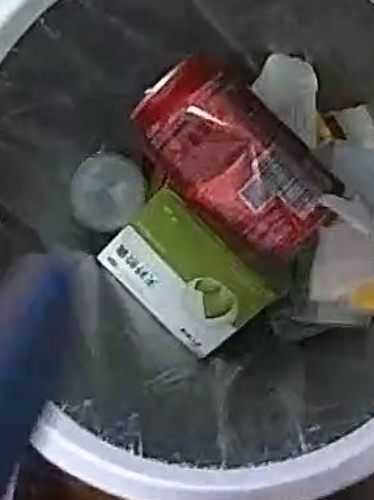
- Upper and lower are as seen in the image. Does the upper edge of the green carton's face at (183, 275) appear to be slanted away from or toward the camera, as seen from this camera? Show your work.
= Normal (right, down, forward): (-0.32, 0.31, -0.89)
Result: toward the camera
